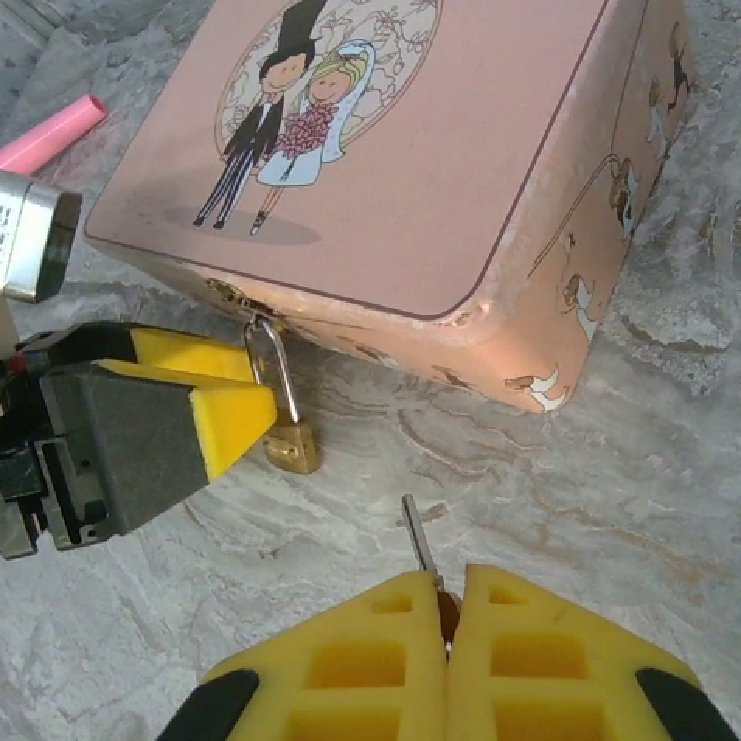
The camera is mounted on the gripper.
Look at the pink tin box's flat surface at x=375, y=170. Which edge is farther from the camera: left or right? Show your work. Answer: Normal (right, down, forward): x=-0.56, y=-0.35, z=-0.75
Result: Left
